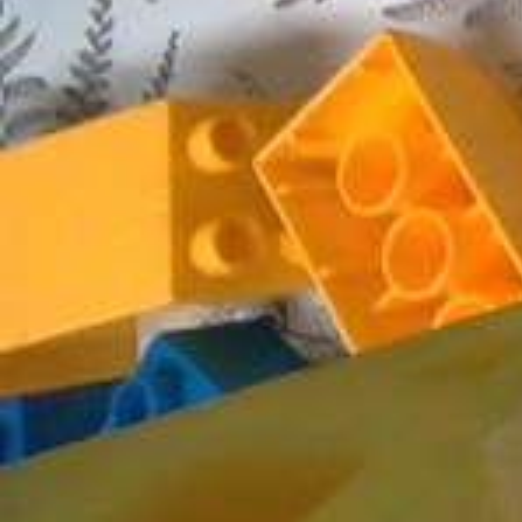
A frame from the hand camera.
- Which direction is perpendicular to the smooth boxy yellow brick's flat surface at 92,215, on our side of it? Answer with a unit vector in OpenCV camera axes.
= x=-0.76, y=0.00, z=-0.65
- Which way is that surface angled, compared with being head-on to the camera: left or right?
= Left.
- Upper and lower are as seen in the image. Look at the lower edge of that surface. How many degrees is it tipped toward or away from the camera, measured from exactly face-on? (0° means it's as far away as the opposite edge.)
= 3 degrees toward.
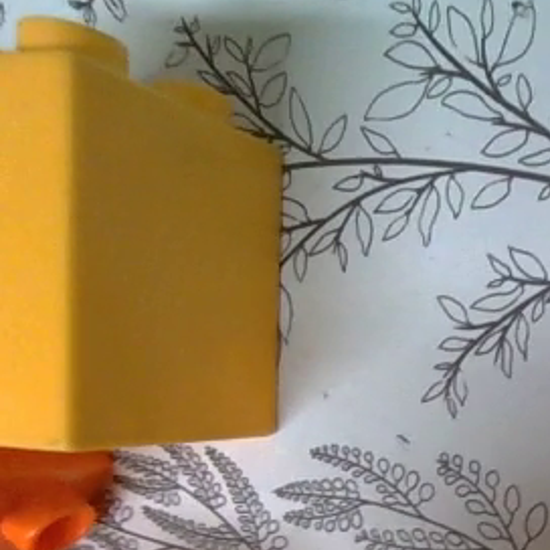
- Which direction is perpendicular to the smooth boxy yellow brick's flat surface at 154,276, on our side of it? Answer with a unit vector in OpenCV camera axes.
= x=0.80, y=-0.01, z=-0.60
